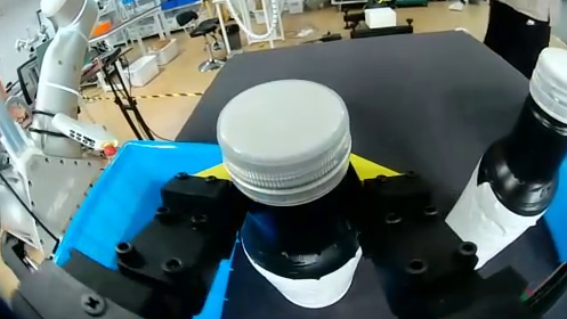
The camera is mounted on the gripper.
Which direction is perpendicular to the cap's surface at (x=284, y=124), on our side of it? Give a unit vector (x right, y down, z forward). x=-0.11, y=-0.55, z=-0.82
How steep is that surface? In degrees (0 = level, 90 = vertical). 8 deg.
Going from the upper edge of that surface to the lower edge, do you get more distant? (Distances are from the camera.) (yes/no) No.
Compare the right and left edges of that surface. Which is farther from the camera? The left edge.
